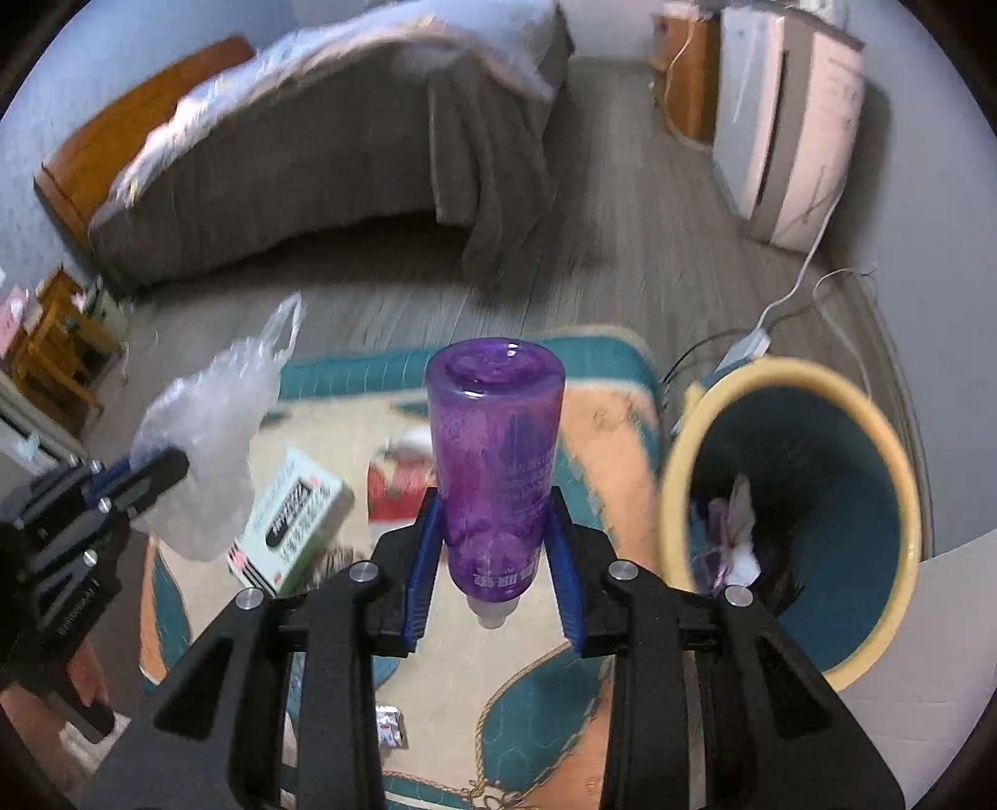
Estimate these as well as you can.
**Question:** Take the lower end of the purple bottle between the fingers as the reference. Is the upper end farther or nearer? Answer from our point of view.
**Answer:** Nearer

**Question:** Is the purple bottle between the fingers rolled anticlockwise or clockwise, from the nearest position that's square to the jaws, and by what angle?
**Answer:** Anticlockwise by 1°

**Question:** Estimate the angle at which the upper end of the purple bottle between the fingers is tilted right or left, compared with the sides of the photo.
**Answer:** Left by 1°

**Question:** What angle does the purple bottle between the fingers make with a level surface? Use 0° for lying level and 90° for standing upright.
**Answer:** 58°

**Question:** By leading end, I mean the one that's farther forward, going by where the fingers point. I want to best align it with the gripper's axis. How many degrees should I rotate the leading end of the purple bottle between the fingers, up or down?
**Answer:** Turn it up by 75°

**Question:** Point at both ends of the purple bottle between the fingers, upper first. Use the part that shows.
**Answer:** (492,338) and (495,627)

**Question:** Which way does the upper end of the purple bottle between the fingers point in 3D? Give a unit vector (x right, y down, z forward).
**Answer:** (0.00, -0.87, -0.49)

